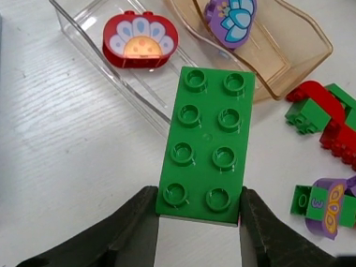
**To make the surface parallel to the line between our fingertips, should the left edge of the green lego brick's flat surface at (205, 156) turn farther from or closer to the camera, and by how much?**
Turn it 3 degrees closer to the camera.

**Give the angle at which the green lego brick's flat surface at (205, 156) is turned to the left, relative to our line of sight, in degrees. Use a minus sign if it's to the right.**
5

